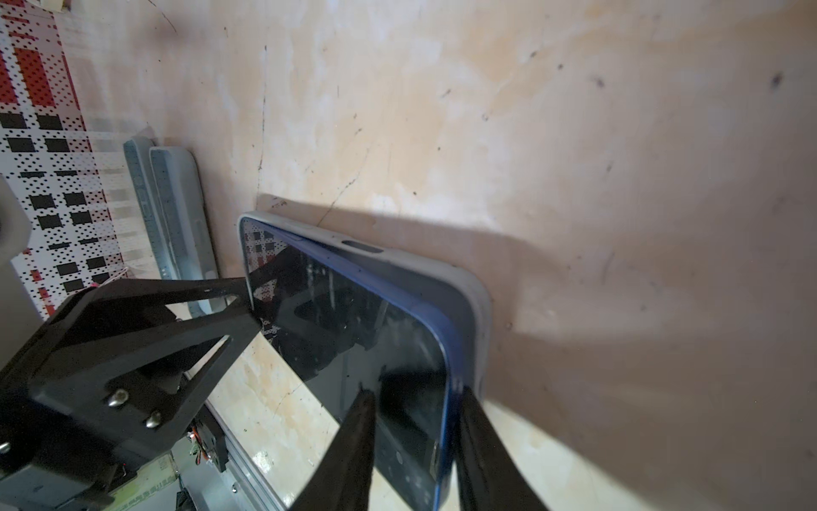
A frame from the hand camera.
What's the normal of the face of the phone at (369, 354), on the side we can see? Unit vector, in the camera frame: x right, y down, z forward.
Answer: x=-0.67, y=0.20, z=-0.71
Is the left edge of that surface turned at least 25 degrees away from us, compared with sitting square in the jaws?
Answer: yep
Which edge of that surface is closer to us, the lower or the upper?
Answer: the upper edge
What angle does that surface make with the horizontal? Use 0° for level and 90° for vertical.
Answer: 6 degrees
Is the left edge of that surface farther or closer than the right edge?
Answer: farther
